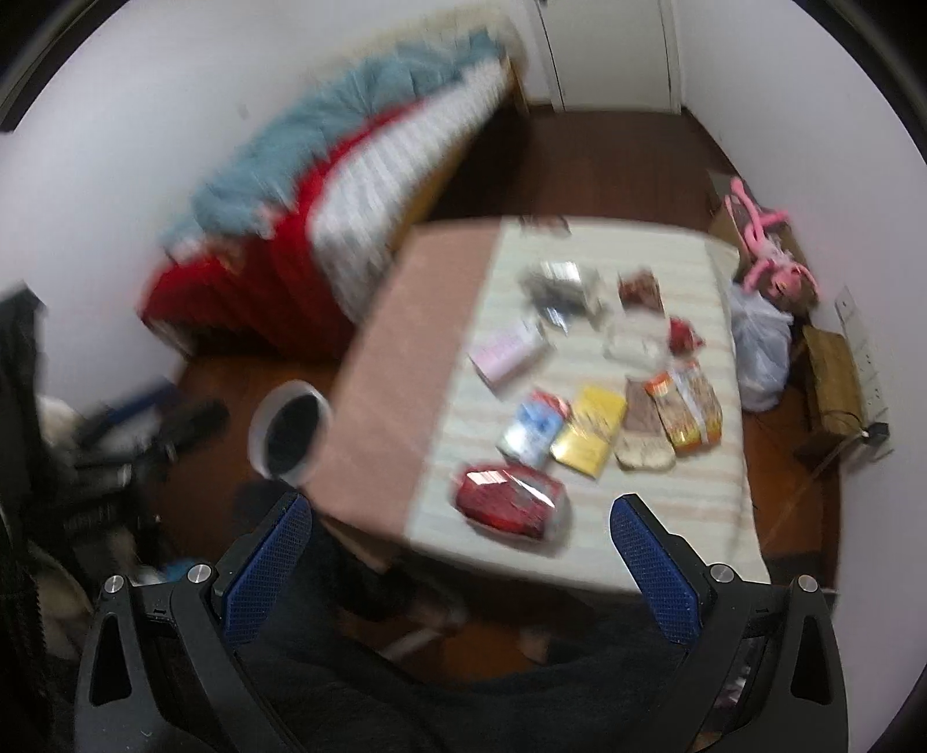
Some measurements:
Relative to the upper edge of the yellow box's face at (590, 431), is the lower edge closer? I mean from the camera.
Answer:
Yes.
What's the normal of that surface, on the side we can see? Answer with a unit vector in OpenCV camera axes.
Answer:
[-0.28, -0.50, -0.82]
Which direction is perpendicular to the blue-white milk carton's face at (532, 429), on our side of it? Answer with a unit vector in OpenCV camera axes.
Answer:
[-0.28, -0.50, -0.82]
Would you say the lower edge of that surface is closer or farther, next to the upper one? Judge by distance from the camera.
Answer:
Closer.
